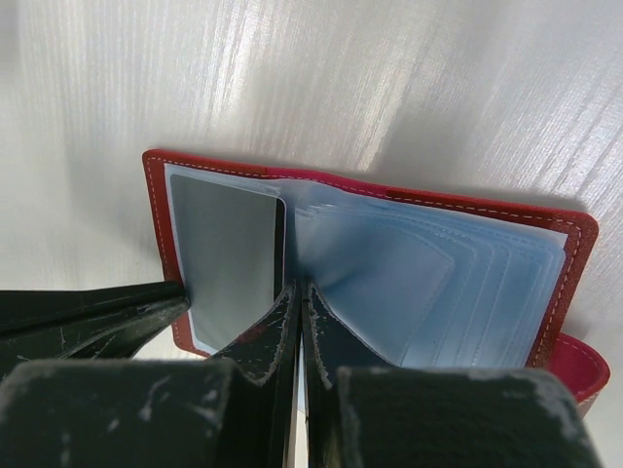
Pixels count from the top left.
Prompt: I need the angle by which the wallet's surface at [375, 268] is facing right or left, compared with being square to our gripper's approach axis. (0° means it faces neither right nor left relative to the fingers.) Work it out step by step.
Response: Normal (right, down, forward): [-0.37, 0.36, -0.86]
Fingers: [0.00, -0.76, 0.65]
Result: 25° left

